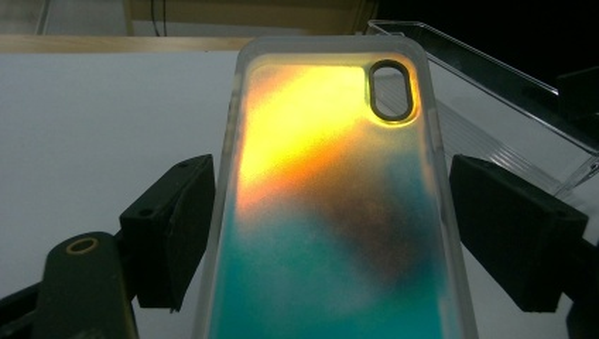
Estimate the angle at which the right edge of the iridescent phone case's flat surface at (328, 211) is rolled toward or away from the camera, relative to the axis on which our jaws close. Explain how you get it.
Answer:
Normal (right, down, forward): x=-0.04, y=-0.41, z=-0.91
Line between the fingertips: x=1.00, y=0.01, z=0.00
Result: Toward by 3°
